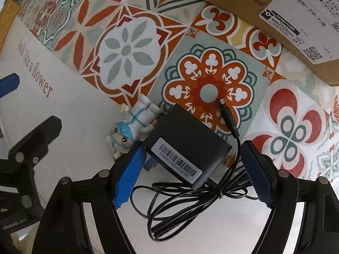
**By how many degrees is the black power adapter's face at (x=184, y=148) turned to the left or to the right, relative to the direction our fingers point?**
To the left by 4°.

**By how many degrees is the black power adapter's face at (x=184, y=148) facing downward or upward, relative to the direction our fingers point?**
Upward by 28°.

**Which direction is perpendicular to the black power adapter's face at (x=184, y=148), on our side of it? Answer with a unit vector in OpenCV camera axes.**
[-0.22, -0.08, -0.97]

